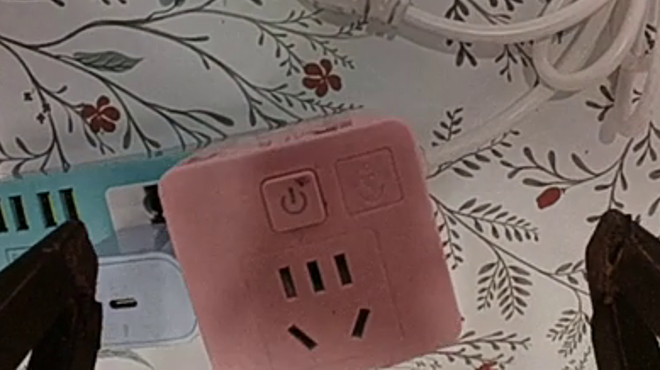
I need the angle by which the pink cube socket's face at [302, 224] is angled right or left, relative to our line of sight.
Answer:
2° left.
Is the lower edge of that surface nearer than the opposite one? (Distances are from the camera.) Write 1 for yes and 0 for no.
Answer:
0
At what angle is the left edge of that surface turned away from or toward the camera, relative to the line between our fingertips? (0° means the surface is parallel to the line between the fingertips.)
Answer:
1° toward.
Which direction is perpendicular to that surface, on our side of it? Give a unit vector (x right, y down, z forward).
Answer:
[0.01, 0.18, -0.98]
